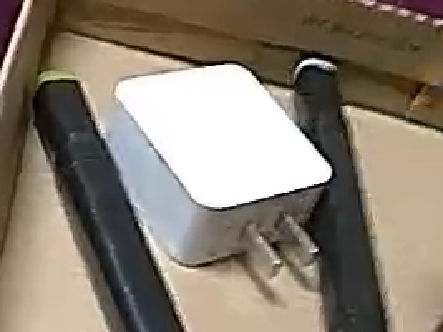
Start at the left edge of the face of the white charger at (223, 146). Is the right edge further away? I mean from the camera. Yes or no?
Yes.
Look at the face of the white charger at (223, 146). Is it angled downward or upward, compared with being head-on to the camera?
Up.
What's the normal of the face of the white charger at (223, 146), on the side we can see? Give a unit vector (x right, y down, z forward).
[0.34, -0.67, -0.66]
